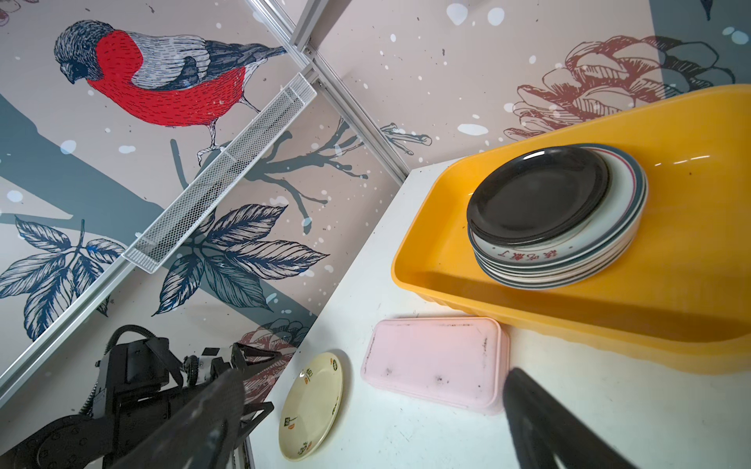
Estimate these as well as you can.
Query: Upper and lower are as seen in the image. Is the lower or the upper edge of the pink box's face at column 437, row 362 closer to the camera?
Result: The lower edge.
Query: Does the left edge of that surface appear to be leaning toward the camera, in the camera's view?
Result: No.
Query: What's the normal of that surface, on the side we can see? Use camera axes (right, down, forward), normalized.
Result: x=-0.65, y=-0.61, z=-0.45
